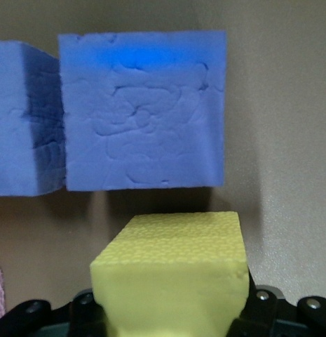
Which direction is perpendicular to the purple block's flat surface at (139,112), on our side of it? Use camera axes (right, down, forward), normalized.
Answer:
x=-0.14, y=0.10, z=-0.98
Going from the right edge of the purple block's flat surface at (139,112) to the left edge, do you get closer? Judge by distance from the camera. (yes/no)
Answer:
no
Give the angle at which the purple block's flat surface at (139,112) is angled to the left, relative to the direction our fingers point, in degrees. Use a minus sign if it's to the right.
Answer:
0
